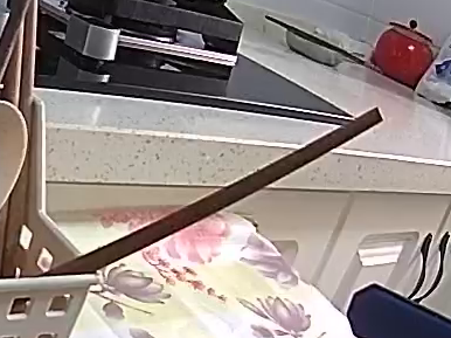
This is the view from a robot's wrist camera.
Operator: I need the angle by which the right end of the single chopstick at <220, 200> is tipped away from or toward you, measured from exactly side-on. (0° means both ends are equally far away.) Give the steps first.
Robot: Ends: right <381, 113>; left <51, 279>
Axis, left to right (right, down, forward): [0.89, -0.43, -0.16]
Result: 11° toward me
